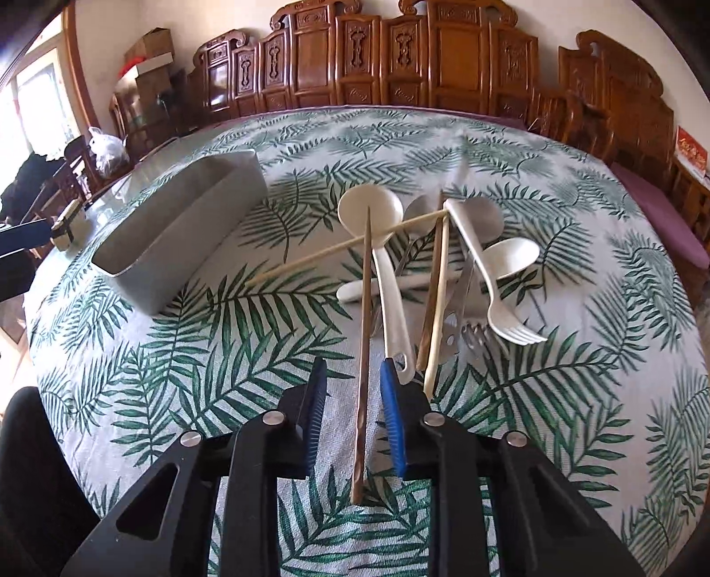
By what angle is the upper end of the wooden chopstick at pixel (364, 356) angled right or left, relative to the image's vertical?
right by 2°
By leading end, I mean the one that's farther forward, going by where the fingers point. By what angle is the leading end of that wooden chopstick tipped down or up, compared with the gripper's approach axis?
up by 43°
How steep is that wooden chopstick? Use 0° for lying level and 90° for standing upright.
5°
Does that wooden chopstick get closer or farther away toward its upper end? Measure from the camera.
farther away
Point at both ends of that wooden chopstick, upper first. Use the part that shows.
(368, 206) and (357, 504)
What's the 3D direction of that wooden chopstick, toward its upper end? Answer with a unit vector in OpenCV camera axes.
(0.05, -0.82, 0.57)
